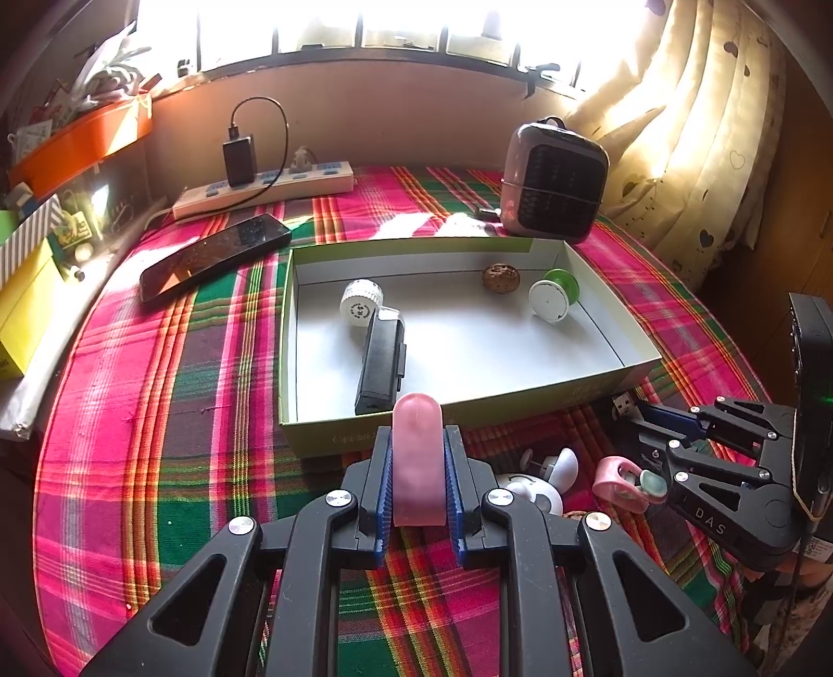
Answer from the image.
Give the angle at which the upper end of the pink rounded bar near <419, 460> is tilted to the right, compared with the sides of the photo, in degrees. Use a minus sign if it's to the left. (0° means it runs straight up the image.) -1
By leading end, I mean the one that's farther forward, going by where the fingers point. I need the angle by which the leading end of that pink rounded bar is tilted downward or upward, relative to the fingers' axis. 44° upward.
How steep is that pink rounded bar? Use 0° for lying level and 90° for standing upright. 10°.
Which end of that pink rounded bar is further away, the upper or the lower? The upper end.
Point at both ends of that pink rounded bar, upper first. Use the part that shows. <418, 393> and <420, 526>
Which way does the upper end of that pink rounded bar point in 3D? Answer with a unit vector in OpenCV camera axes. [-0.01, -0.83, 0.55]
